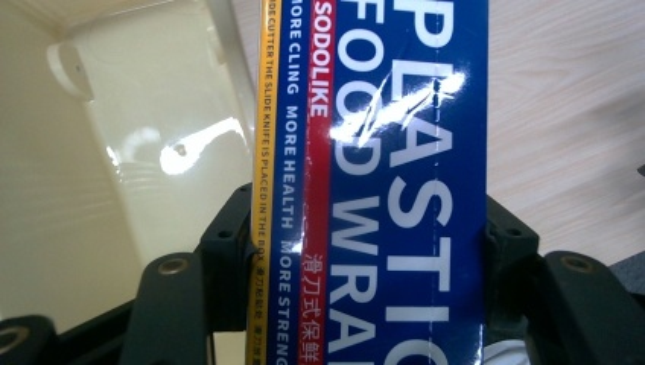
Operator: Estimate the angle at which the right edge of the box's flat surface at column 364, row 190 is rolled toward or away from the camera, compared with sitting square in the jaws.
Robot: 1° away
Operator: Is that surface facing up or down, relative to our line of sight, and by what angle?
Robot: 2° up
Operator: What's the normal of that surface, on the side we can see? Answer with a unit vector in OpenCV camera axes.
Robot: x=0.02, y=-0.05, z=-1.00
